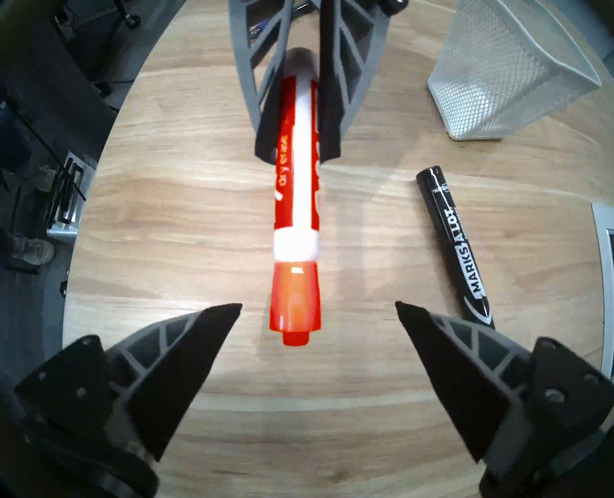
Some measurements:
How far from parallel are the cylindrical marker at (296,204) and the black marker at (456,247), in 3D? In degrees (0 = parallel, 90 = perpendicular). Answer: 17 degrees.
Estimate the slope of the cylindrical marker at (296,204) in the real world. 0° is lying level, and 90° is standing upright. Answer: 2 degrees.
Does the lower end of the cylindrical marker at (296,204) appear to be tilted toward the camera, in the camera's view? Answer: Yes.
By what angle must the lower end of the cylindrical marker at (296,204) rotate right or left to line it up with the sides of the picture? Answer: Turn it 1 degree right.
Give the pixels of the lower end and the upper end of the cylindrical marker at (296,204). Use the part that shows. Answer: (295,345) and (299,48)
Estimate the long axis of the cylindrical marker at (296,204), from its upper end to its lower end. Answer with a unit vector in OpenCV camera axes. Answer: [0.00, 0.99, -0.15]
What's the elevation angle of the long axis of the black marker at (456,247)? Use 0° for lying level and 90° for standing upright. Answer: 1 degree.
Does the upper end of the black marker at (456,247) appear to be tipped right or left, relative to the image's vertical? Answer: Left.
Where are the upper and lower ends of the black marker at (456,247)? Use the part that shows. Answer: (424,169) and (485,330)
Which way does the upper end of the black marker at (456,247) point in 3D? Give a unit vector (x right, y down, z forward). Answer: [-0.28, -0.94, 0.18]
